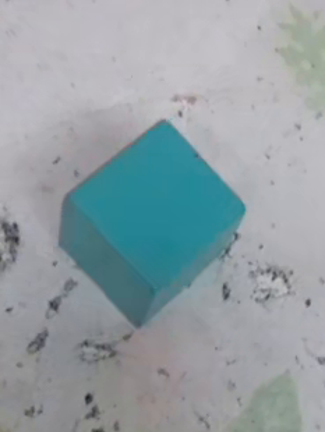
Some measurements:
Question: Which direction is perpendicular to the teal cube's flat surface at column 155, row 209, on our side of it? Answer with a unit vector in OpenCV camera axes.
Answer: x=0.14, y=-0.34, z=-0.93

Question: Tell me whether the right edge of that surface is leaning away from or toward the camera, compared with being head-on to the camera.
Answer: away

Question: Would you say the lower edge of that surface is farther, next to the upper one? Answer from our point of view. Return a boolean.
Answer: false

